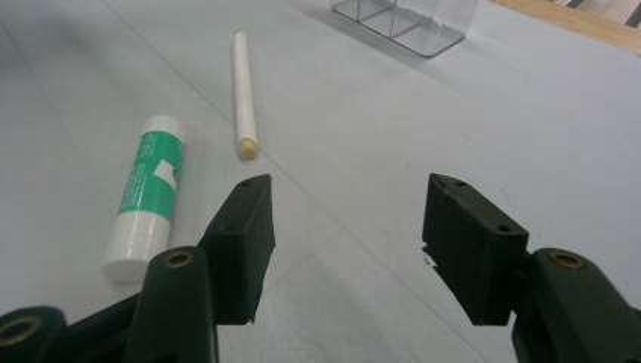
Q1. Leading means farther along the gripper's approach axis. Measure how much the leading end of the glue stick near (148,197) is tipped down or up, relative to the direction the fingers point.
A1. Up by 34 degrees.

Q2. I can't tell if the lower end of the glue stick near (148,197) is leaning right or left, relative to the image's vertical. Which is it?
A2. Left.

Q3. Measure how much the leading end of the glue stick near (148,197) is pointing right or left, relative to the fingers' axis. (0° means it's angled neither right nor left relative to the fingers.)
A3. Left by 8 degrees.

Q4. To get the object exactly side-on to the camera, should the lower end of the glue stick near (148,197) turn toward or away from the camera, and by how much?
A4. Turn it away from the camera by 36 degrees.

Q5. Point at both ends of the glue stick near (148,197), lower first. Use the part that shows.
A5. (127,282) and (168,117)

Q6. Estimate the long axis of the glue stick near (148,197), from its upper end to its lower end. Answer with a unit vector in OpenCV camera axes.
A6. (0.11, 0.79, -0.61)

